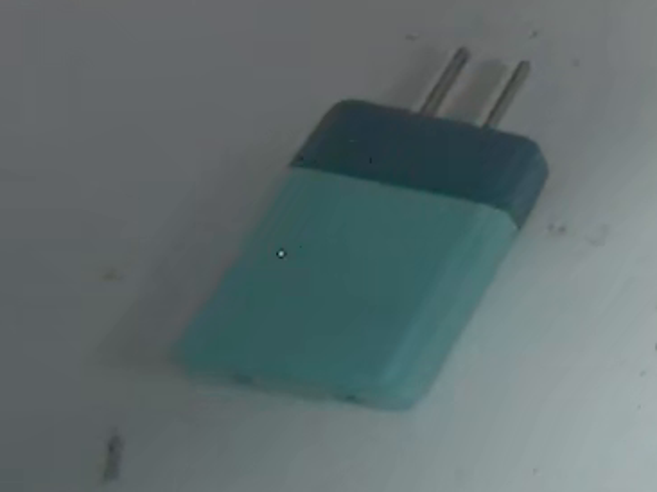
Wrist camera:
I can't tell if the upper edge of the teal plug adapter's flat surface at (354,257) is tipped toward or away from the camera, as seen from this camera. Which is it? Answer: away
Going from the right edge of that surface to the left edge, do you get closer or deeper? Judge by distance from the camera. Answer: deeper
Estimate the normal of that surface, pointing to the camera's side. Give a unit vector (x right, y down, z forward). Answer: (-0.21, -0.22, -0.95)
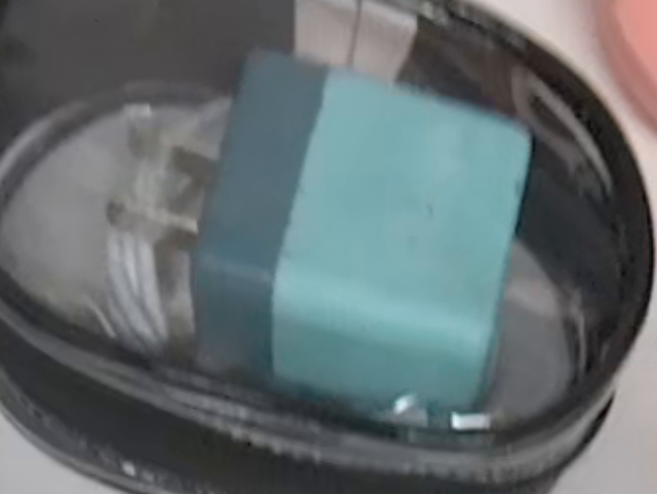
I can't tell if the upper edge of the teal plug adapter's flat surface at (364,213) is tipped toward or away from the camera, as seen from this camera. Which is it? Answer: away
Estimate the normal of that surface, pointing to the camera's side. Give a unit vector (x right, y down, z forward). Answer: (0.09, -0.59, -0.80)
